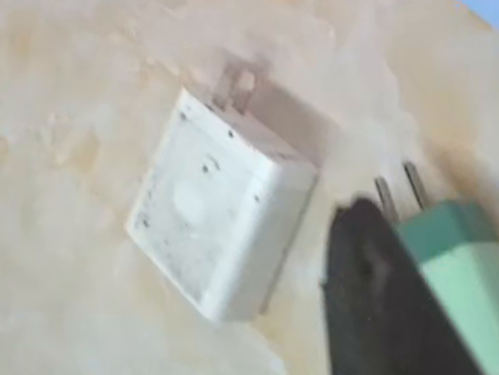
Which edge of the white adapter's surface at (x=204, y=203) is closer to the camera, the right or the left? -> The right edge.
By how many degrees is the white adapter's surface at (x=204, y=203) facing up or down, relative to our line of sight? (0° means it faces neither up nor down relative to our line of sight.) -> Up by 2 deg.
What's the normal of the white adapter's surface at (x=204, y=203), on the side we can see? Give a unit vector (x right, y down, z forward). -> [-0.58, -0.04, -0.81]
